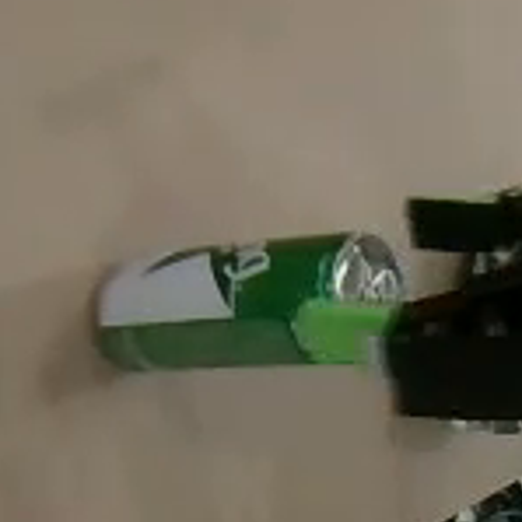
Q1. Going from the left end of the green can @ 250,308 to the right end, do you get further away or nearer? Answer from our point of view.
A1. nearer

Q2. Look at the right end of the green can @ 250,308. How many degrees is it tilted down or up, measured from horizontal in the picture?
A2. up by 5 degrees

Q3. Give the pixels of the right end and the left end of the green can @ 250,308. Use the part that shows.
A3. 402,296 and 97,324

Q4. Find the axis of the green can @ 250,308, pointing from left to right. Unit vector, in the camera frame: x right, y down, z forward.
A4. x=0.75, y=-0.07, z=-0.65

